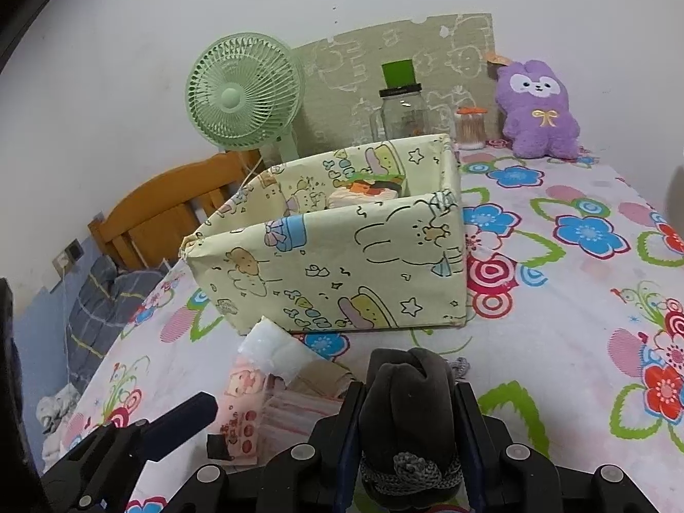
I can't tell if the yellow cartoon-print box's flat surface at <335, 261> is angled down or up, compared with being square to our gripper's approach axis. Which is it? down
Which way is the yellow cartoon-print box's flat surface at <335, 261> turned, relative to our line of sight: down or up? down
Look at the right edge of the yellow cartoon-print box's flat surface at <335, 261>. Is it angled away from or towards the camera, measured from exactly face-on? towards
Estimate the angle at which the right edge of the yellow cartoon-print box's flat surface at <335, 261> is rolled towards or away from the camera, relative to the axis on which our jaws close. 4 degrees towards
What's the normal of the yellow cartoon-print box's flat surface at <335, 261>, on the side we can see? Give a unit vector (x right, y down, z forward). [-0.22, 0.58, -0.78]
